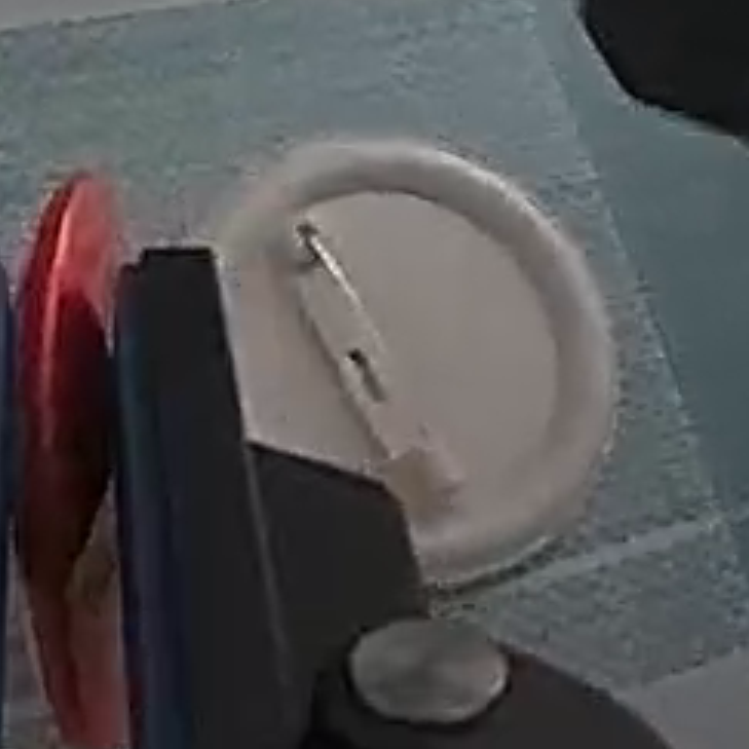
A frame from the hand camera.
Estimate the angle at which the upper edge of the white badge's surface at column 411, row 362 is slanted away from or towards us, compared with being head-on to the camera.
away by 22°
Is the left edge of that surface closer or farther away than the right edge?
closer
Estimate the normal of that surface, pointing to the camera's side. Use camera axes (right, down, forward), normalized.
[0.41, -0.33, -0.85]
